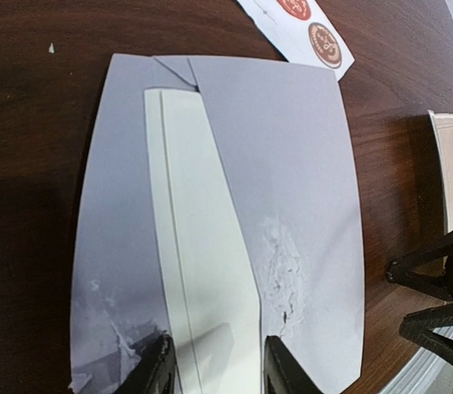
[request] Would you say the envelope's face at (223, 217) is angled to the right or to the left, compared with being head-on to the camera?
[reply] Right
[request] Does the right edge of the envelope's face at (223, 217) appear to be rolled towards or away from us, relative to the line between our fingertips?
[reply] Away
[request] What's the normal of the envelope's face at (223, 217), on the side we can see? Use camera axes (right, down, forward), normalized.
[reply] x=0.48, y=-0.03, z=-0.88
